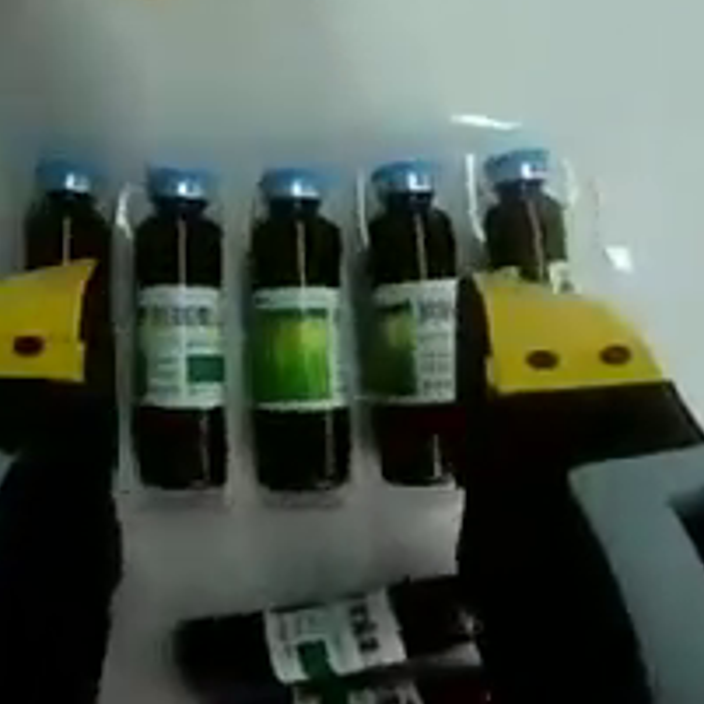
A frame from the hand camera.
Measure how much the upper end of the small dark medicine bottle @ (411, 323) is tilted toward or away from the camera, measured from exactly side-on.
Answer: away from the camera by 3 deg
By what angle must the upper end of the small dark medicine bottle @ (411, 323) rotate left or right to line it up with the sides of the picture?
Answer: turn it right by 2 deg
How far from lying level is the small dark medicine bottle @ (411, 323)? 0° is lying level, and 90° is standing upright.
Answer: 2 deg
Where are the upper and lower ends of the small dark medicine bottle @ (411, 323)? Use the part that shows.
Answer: (405, 162) and (413, 482)
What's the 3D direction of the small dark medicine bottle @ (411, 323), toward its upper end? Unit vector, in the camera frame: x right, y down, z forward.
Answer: x=-0.01, y=-1.00, z=0.02
